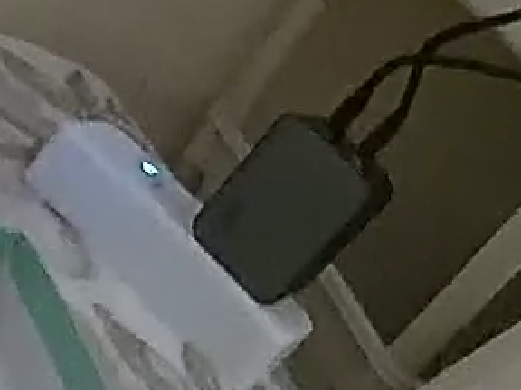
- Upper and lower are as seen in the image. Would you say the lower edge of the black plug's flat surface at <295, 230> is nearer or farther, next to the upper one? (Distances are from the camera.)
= farther
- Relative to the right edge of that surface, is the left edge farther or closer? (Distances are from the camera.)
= farther
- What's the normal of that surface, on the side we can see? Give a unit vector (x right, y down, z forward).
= (-0.28, 0.11, -0.95)
